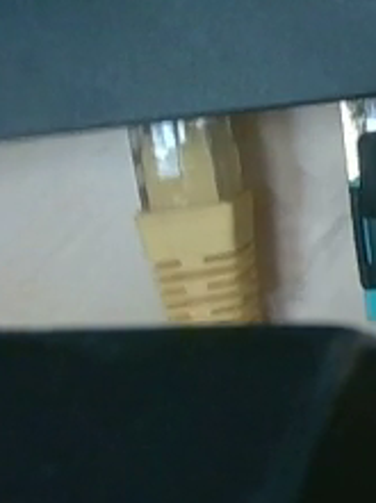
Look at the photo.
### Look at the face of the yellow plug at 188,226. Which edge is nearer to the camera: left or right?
Right.

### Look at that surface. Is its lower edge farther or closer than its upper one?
Farther.

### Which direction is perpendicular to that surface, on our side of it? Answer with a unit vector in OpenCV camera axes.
(-0.29, 0.22, -0.93)

